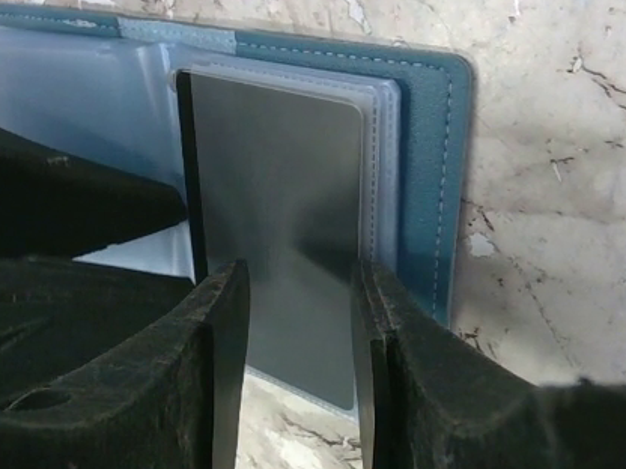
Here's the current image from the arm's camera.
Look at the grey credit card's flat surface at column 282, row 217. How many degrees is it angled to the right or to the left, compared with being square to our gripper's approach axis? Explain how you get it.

Normal (right, down, forward): (-0.53, 0.44, -0.73)
Fingers: (0.01, -0.81, 0.59)
Result: 34° left.

